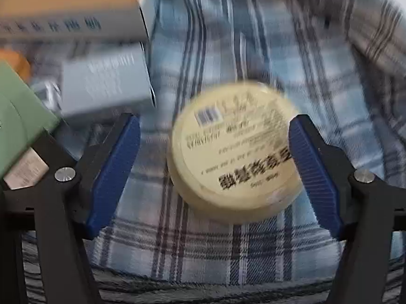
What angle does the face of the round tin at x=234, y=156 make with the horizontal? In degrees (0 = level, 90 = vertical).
1 deg

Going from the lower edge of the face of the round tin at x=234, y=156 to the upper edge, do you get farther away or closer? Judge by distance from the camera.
farther away

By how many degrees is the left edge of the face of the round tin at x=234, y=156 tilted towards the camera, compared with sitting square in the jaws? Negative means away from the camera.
-2

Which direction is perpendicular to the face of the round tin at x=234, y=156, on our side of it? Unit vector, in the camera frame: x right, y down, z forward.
(-0.06, -0.29, -0.95)

